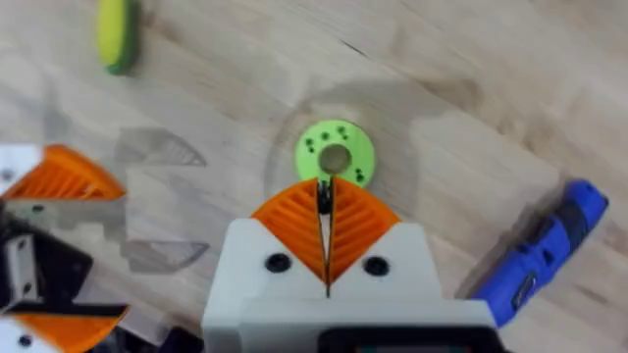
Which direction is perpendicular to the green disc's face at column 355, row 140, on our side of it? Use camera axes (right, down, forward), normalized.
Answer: x=-0.05, y=0.19, z=-0.98
